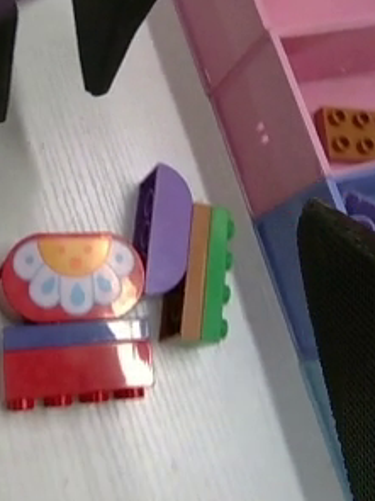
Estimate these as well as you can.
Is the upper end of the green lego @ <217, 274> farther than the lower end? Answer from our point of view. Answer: yes
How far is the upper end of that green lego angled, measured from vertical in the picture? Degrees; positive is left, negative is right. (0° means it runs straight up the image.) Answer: -4
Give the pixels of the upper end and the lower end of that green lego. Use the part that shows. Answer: <222, 208> and <212, 343>
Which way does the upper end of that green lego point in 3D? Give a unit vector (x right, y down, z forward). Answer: (0.10, -0.96, 0.27)
